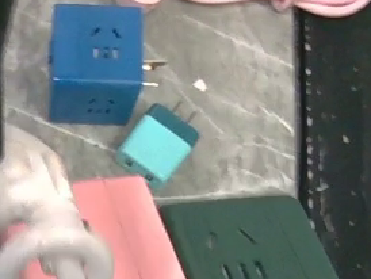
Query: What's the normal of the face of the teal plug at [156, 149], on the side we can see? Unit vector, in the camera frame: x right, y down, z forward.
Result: x=0.18, y=-0.28, z=-0.94
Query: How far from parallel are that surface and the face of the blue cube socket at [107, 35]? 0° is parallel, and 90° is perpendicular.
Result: 9°
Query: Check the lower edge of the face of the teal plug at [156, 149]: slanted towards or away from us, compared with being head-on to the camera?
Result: towards
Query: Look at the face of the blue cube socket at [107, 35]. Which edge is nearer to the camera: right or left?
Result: left
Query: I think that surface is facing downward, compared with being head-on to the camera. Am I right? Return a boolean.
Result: false
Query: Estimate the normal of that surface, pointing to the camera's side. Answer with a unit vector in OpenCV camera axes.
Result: x=0.26, y=-0.40, z=-0.88
